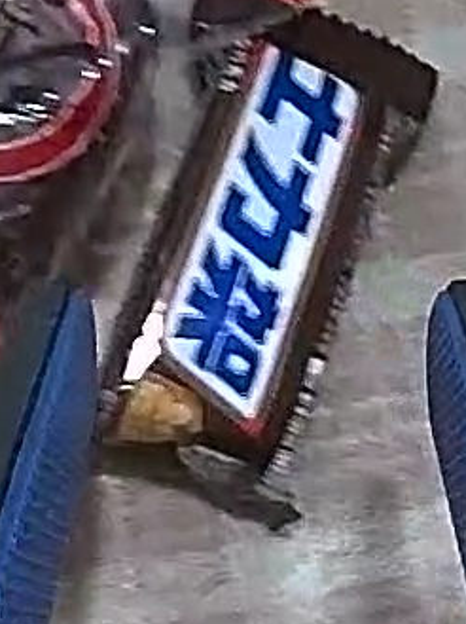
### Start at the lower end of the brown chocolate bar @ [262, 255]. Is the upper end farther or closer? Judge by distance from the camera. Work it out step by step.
Ends: upper [334, 15]; lower [189, 494]
Axis, lower to upper (right, down, forward): [0.28, -0.91, 0.30]
Result: farther

